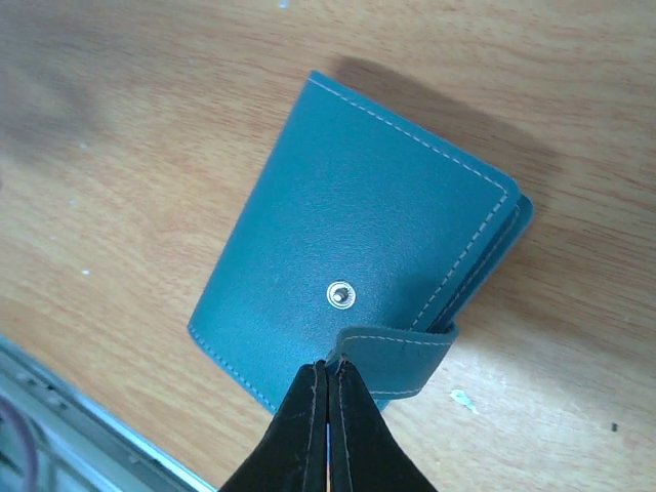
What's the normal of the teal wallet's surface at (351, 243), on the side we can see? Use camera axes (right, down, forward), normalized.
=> (-0.45, 0.07, -0.89)
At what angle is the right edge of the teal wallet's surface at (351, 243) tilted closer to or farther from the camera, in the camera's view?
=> Closer to the camera by 23°
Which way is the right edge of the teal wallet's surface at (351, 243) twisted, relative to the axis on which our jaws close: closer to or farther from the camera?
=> Closer to the camera
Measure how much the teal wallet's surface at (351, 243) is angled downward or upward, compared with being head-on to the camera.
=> Downward by 4°
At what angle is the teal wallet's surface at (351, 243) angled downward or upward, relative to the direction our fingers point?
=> Upward by 22°
